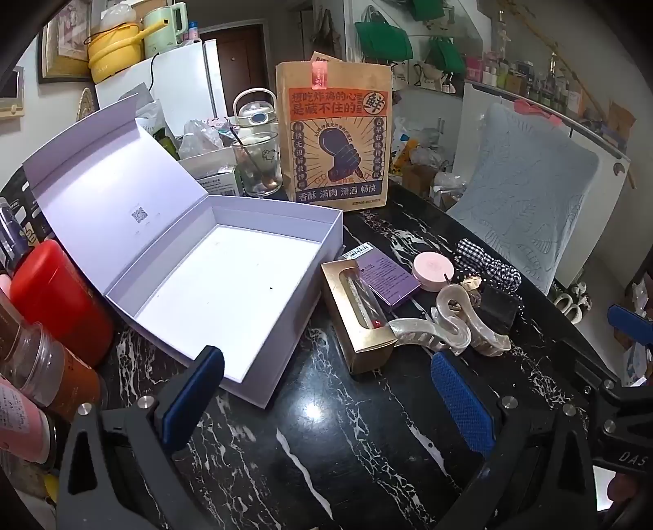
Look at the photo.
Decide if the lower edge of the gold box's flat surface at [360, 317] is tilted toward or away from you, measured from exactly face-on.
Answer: toward
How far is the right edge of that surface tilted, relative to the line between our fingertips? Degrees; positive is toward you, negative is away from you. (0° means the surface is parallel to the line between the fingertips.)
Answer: 1
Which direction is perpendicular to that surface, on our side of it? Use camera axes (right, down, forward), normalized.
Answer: (0.00, -0.72, -0.69)
